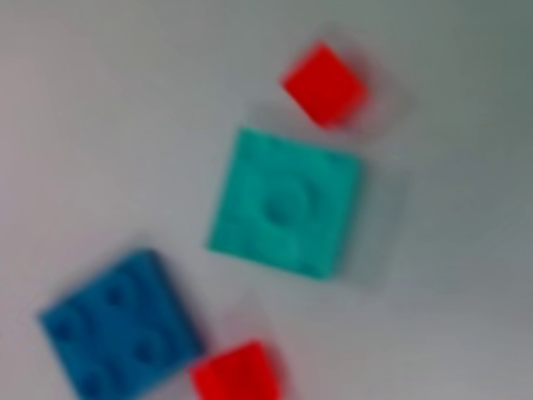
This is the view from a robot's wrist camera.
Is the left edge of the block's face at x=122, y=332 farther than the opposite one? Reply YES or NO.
YES
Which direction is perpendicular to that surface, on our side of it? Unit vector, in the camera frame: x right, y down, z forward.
(-0.33, -0.03, -0.94)
